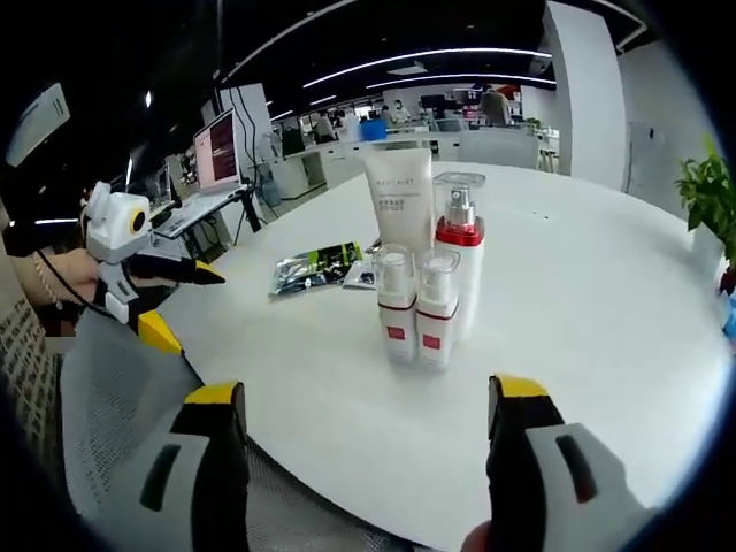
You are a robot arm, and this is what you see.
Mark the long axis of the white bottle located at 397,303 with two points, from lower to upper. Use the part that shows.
402,363 and 390,243
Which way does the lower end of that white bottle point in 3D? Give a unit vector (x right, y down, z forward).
(0.15, 0.86, 0.49)
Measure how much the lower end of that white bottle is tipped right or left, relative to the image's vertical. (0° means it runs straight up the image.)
right by 6°
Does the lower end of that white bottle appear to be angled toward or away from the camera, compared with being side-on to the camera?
away from the camera
